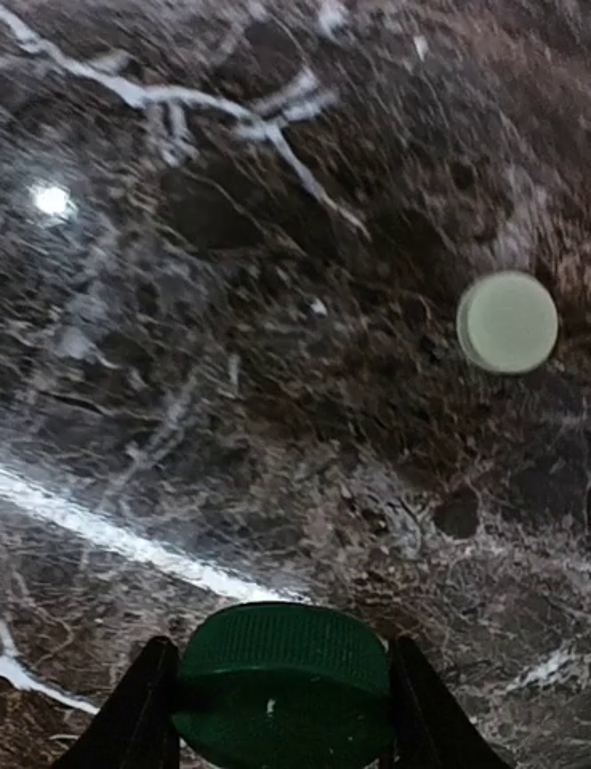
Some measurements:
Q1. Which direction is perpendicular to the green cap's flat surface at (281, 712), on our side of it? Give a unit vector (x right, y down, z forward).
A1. x=-0.05, y=0.33, z=-0.94

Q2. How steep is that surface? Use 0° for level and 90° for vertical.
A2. 16 degrees

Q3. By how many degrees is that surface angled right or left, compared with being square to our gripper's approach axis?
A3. 4 degrees left

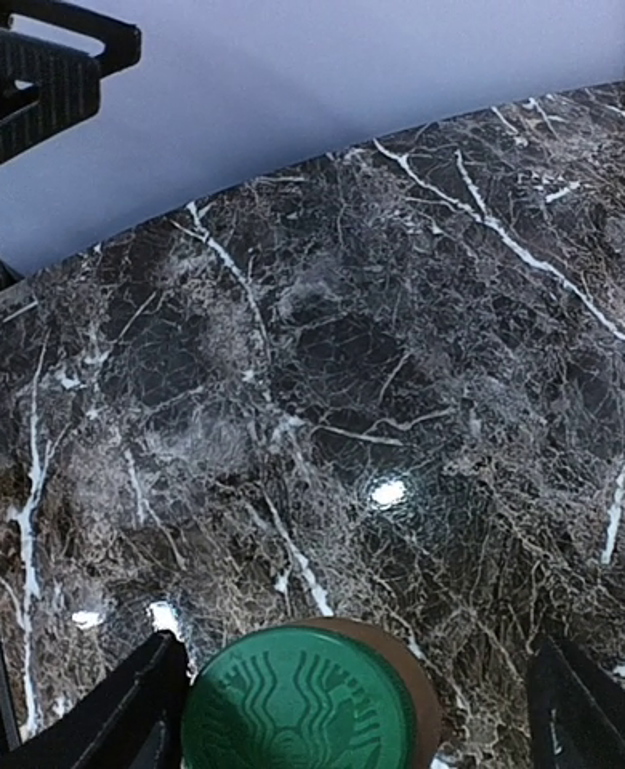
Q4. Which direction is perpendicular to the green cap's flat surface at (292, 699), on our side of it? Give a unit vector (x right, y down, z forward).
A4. x=-0.20, y=-0.52, z=-0.83

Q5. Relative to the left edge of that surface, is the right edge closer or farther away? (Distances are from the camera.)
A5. closer

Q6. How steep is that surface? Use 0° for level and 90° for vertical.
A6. 1 degree

